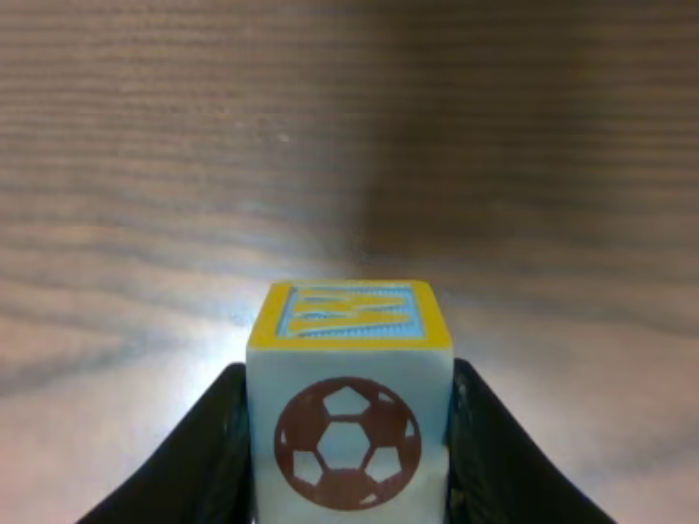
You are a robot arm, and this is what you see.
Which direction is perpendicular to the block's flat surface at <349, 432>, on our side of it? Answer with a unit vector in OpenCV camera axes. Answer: (0.03, 0.22, -0.98)
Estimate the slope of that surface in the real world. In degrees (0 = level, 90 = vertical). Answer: 10 degrees
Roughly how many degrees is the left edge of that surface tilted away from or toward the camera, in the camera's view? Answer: toward by 2 degrees
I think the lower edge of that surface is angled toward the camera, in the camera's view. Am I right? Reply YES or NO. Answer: NO
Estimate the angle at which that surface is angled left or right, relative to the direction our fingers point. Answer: right by 1 degree
